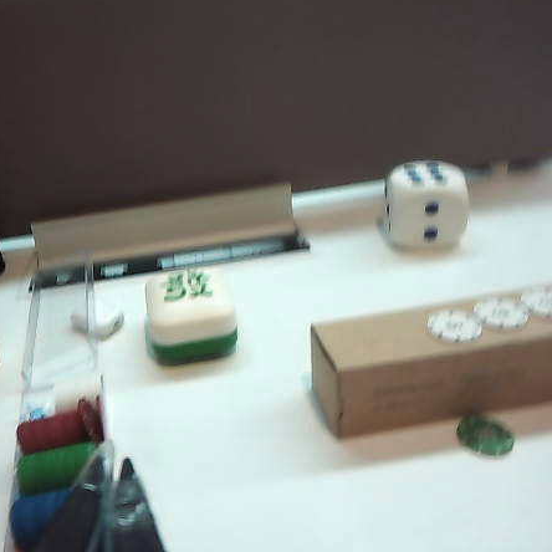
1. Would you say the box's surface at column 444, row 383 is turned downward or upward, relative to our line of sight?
downward
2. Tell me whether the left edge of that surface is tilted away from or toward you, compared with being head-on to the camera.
toward me
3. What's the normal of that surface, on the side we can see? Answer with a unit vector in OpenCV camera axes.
(0.25, 0.43, -0.87)
